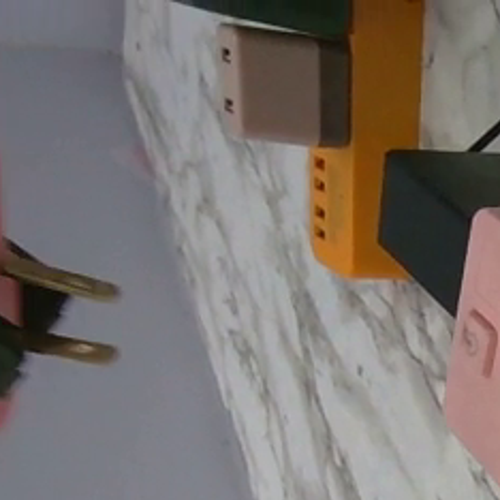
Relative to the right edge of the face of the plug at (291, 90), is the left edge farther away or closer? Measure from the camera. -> Closer
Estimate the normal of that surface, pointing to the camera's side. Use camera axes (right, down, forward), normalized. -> [0.26, 0.25, -0.93]
